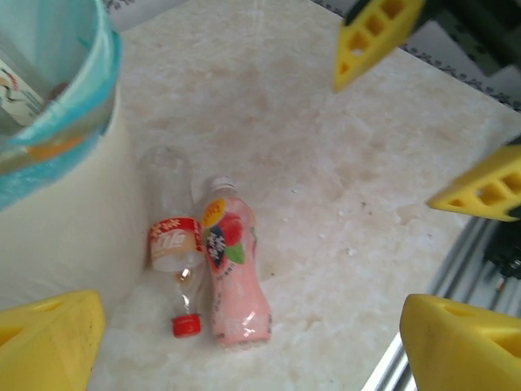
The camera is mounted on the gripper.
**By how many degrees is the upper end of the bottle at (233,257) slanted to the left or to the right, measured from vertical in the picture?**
7° to the left

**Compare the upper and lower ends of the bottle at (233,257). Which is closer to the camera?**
the lower end

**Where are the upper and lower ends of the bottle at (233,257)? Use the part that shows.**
(223,176) and (243,344)

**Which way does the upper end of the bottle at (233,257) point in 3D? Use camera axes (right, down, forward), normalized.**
[-0.15, -0.86, 0.48]

